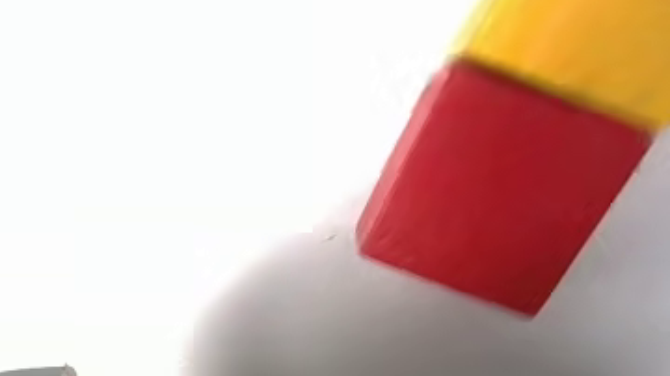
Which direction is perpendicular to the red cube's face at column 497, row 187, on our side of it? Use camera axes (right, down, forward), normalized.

[0.00, 0.08, -1.00]

